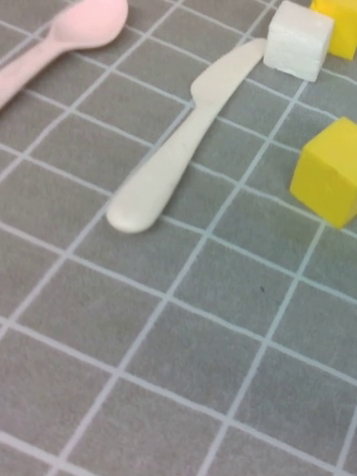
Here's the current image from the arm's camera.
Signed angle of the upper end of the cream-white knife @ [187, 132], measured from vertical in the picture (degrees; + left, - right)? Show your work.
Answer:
Ends: upper [254, 31]; lower [121, 232]
Result: -34
